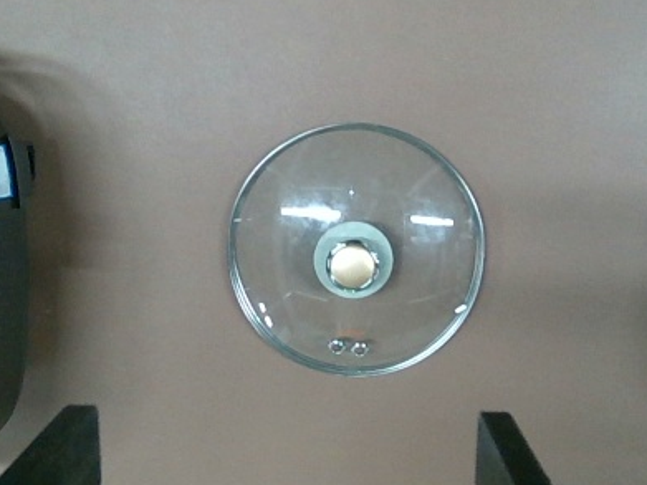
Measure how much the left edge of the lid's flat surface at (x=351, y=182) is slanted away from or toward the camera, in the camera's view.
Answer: away from the camera by 2°
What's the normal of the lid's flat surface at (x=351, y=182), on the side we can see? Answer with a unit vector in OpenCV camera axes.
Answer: (-0.07, 0.16, -0.99)
